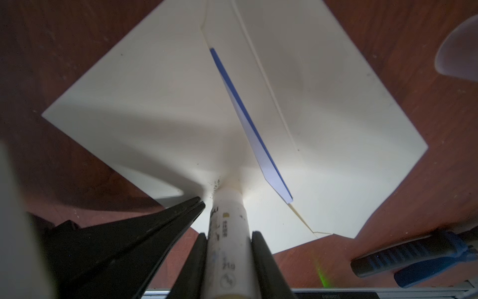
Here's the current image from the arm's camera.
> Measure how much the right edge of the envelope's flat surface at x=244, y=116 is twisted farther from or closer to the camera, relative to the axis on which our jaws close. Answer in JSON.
{"direction": "farther", "degrees": 3}
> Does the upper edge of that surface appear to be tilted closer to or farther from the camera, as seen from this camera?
Closer
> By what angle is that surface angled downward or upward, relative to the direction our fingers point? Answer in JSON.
{"direction": "down", "degrees": 8}
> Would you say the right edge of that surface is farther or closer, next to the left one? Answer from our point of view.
Farther
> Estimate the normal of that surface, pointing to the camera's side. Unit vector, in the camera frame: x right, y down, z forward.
x=0.10, y=0.58, z=-0.81
